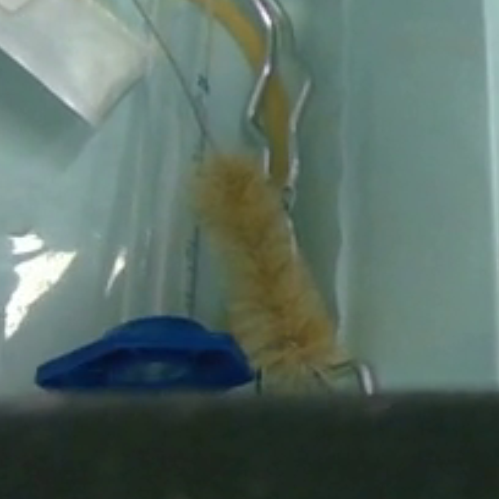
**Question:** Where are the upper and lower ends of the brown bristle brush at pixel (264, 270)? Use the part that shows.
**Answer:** (221, 150) and (308, 390)

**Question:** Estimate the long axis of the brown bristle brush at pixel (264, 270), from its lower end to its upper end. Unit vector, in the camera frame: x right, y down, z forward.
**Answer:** x=-0.29, y=-0.84, z=0.45

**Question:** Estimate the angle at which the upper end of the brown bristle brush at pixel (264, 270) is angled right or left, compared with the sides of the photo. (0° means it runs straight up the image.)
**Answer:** 20 degrees left

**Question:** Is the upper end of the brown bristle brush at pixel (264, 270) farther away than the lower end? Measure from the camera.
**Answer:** yes

